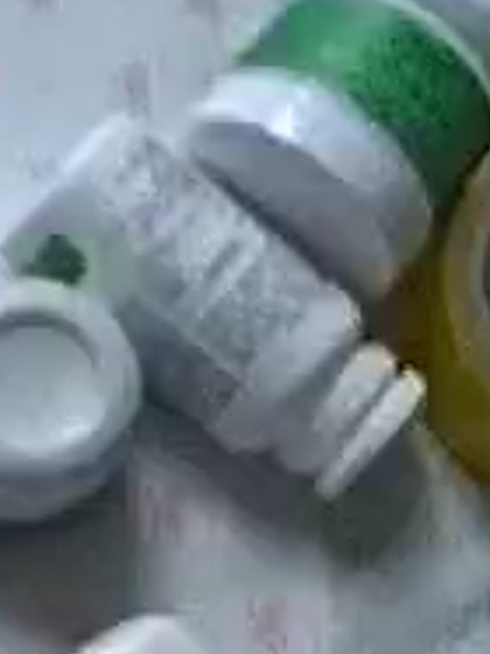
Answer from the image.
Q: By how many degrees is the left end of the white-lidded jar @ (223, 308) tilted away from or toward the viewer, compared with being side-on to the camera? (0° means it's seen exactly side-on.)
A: 4° toward
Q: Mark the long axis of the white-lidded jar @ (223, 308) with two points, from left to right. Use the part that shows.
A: (67, 156) and (380, 458)
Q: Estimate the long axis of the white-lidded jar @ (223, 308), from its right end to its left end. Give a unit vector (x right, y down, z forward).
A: [-0.71, -0.70, -0.08]
